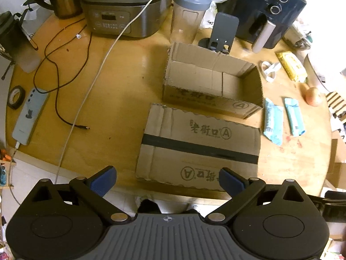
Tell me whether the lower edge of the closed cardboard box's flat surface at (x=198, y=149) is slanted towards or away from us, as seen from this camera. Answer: towards
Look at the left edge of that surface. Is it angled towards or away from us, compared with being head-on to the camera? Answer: towards
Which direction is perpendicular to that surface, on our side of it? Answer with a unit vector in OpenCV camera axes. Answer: [0.15, -0.27, -0.95]
